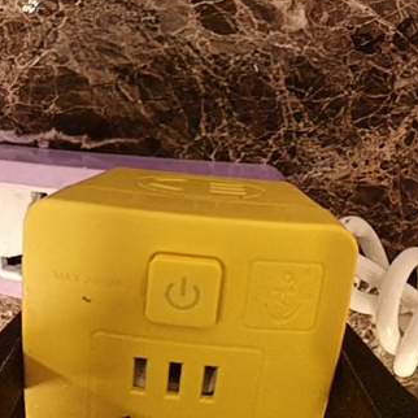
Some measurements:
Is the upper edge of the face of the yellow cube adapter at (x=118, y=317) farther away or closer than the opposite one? closer
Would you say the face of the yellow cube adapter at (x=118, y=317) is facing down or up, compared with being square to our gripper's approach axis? up
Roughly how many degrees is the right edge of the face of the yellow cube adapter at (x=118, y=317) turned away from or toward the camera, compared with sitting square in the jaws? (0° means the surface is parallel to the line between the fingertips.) 5° toward the camera
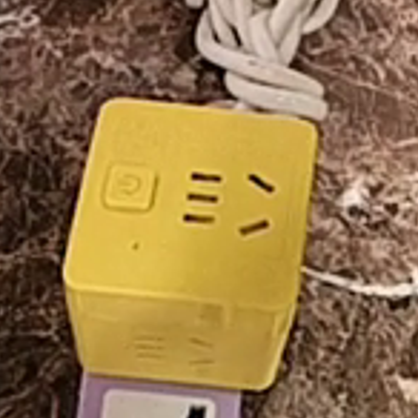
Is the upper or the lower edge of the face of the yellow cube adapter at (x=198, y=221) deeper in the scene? the upper edge
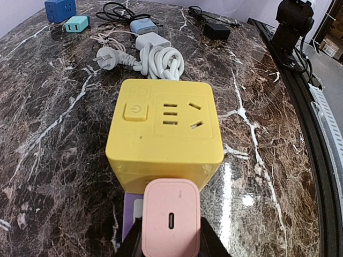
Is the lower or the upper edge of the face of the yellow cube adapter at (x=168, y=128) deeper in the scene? the upper edge
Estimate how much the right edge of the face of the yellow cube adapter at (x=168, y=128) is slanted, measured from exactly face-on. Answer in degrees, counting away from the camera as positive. 4
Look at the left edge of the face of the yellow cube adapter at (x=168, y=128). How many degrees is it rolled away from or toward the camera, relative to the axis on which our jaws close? 4° toward the camera
